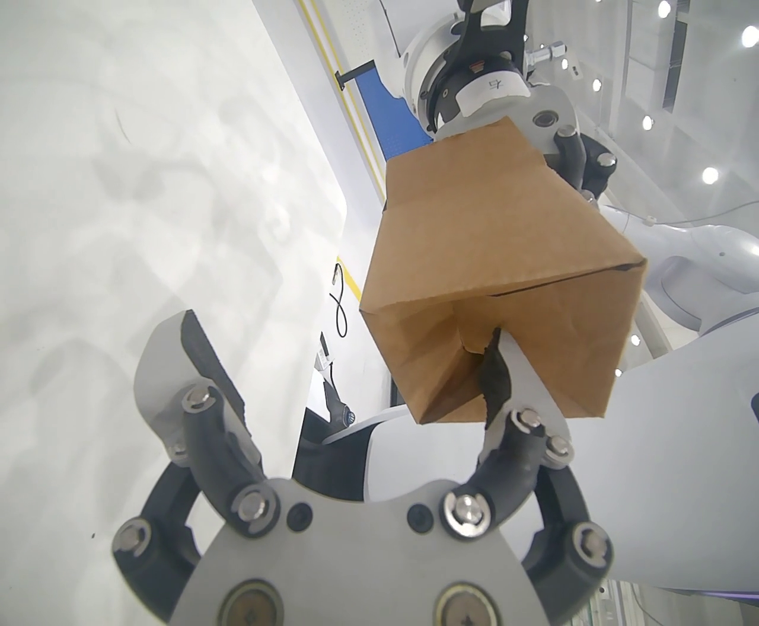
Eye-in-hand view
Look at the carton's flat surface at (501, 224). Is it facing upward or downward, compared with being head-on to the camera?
upward
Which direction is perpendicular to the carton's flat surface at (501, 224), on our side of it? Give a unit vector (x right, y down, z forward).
(-0.32, -0.62, -0.72)
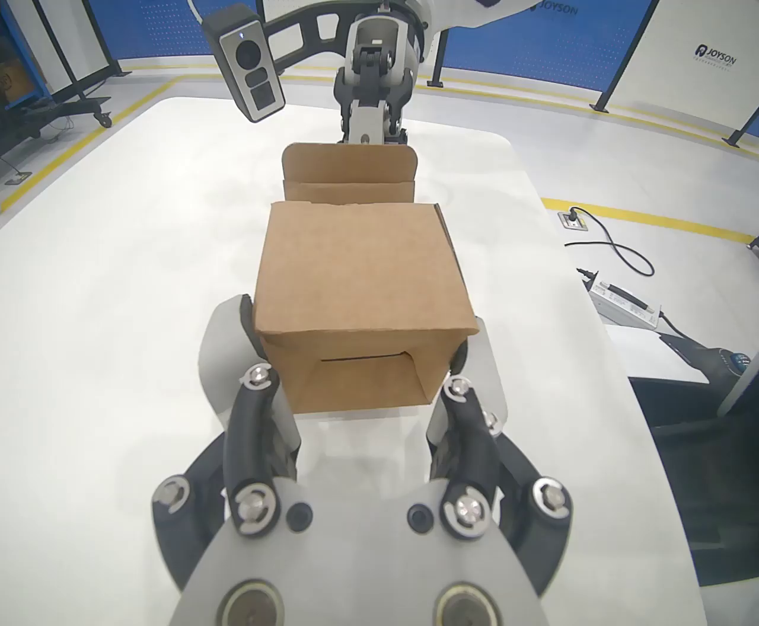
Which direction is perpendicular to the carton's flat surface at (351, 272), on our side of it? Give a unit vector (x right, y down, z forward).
(0.09, -0.58, -0.81)
